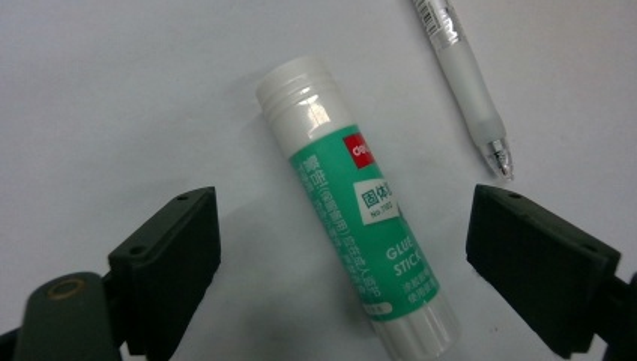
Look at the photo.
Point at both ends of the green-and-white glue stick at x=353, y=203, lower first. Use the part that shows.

x=436, y=357 and x=279, y=66

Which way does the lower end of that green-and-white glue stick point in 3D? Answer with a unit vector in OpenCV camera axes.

(0.47, 0.88, -0.06)

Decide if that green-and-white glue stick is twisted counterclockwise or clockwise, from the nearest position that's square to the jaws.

CCW

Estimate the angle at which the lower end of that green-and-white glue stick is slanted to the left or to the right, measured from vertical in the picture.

28° right

